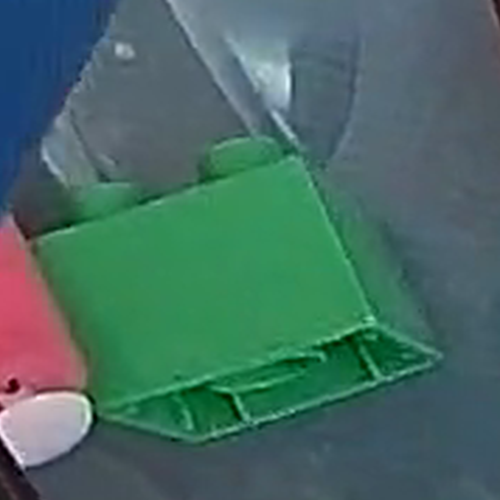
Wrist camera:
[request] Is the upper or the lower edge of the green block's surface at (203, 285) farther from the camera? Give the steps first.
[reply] Normal (right, down, forward): [-0.29, -0.17, -0.94]
Result: upper
